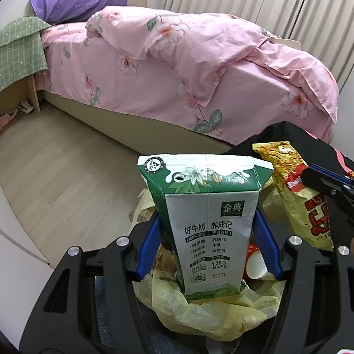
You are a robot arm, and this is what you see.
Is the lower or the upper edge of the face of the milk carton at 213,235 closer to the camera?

the upper edge

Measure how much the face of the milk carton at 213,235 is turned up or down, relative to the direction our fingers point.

down by 2 deg

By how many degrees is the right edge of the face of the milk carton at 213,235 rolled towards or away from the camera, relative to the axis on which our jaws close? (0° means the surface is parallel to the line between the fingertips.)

away from the camera by 6 deg

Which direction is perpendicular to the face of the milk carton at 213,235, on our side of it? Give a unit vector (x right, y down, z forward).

(-0.05, 0.37, -0.93)

